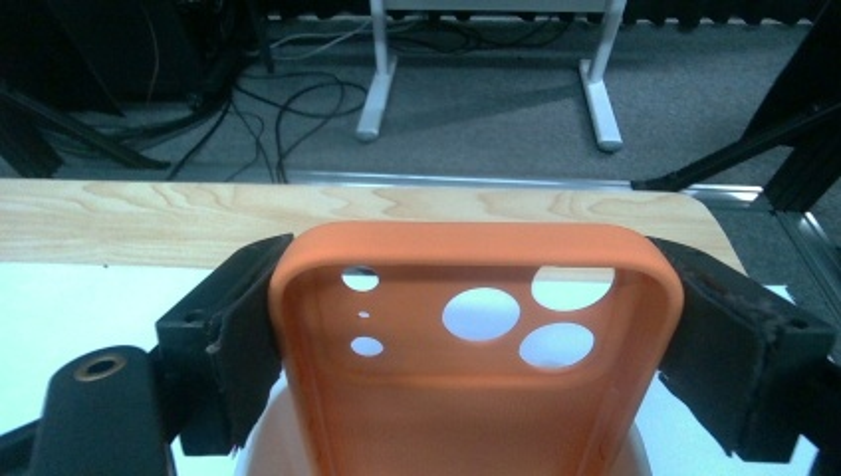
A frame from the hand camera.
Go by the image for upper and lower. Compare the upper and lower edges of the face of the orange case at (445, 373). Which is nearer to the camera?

The upper edge.

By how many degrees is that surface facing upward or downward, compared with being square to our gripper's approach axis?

Downward by 7°.

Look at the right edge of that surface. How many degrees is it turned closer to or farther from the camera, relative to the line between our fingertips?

0°.

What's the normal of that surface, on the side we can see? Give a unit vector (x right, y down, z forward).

x=0.00, y=0.42, z=-0.91

